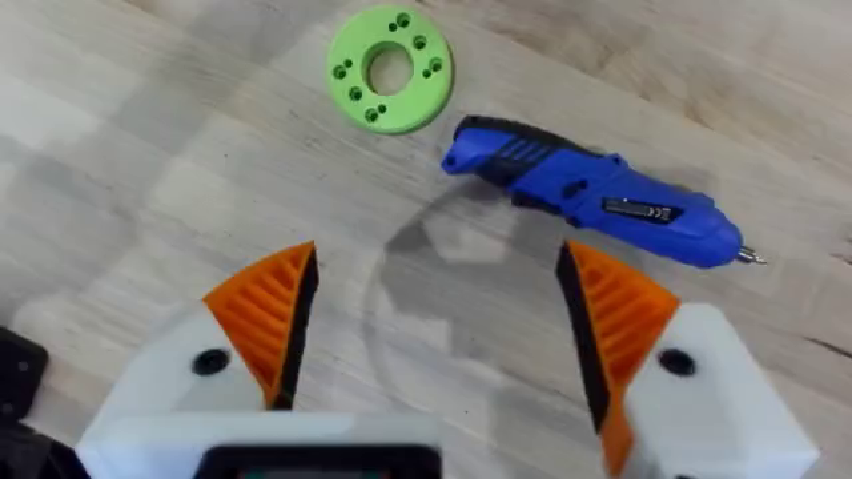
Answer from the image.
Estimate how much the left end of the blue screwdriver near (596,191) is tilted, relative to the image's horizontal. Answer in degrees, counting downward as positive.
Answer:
-24
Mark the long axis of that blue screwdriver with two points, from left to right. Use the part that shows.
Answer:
(455,130) and (763,264)
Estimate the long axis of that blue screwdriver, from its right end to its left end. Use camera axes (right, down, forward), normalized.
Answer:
(-0.90, -0.42, 0.11)
